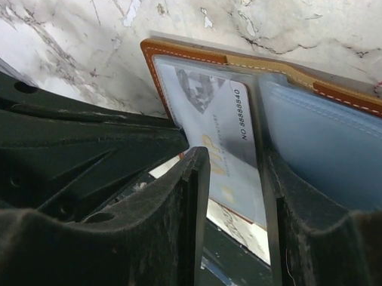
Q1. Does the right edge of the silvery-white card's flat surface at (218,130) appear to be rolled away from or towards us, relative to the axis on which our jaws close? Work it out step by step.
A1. Normal (right, down, forward): (-0.69, 0.55, -0.47)
Line between the fingertips: (0.98, 0.00, -0.17)
Result: towards us

